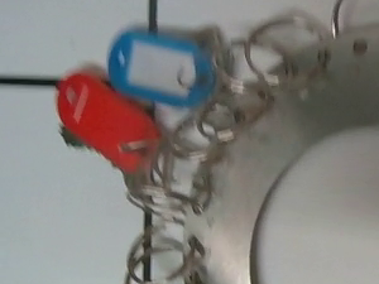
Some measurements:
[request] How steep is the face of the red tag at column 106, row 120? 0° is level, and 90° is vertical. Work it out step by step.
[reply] Normal (right, down, forward): [-0.67, 0.01, -0.74]
Up: [-0.67, 0.01, -0.74]
Result: 0 degrees
